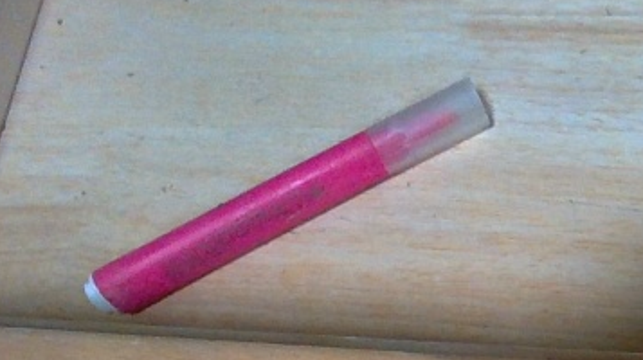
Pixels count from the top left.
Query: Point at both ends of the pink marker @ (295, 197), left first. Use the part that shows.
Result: (92, 304) and (482, 99)
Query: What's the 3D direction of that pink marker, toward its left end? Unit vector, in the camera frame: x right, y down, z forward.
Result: [-0.87, 0.48, 0.05]
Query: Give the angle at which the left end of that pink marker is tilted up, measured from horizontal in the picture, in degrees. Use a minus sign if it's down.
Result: -28
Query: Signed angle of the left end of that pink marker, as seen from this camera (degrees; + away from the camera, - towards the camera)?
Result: 6
